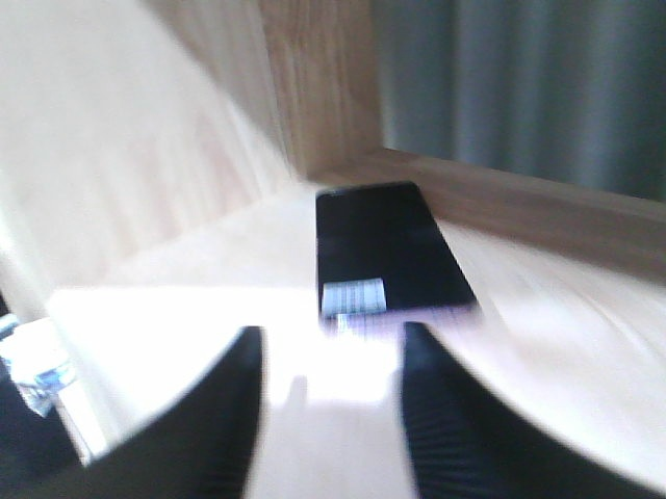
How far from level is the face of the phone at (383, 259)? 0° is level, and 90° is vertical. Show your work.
Normal (right, down, forward): x=-0.11, y=-0.86, z=-0.49
Up: x=-0.11, y=-0.86, z=-0.50
Result: 1°
